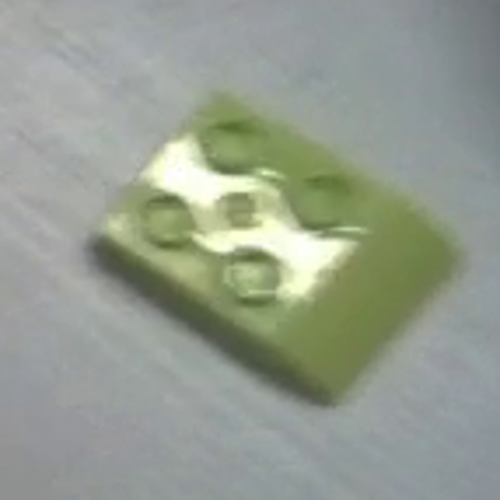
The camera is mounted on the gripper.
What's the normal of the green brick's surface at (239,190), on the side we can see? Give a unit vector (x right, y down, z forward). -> x=0.11, y=-0.09, z=-0.99
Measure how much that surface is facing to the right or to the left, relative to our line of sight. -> 6° right
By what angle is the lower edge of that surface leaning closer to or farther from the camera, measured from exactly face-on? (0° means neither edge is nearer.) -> 7° closer
